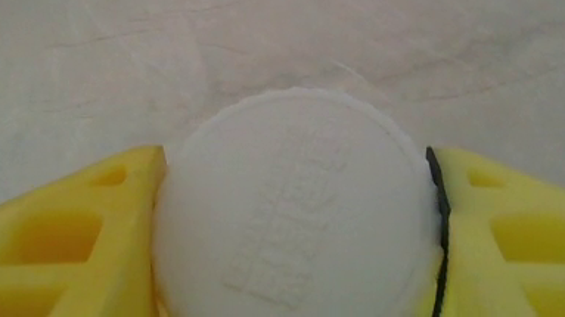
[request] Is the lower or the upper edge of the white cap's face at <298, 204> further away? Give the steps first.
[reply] Normal (right, down, forward): [-0.13, -0.40, -0.91]
Result: the upper edge
